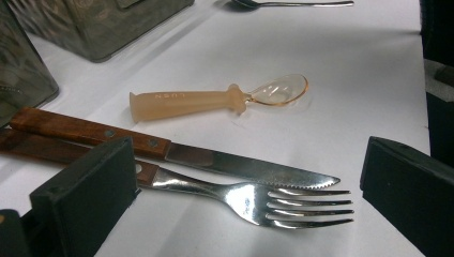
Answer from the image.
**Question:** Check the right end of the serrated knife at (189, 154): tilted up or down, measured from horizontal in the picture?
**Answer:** Down.

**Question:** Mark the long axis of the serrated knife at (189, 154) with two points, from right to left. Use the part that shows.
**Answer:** (338, 188) and (13, 113)

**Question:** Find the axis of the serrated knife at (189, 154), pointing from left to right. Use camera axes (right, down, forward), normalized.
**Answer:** (0.97, 0.23, 0.02)

